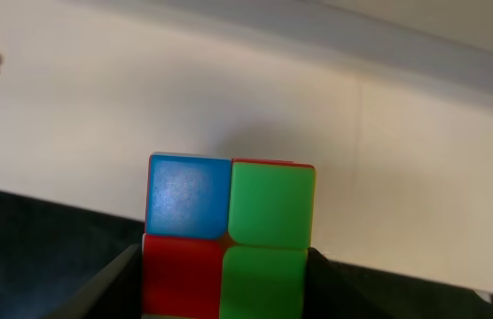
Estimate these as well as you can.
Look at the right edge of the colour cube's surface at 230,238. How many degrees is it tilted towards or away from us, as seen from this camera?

0 degrees.

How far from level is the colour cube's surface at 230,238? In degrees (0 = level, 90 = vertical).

18 degrees.

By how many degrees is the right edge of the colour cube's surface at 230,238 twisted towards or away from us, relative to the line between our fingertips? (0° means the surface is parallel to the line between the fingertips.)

Towards by 1 degree.

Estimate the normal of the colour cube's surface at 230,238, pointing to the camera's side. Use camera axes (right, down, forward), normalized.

[0.06, -0.04, -1.00]

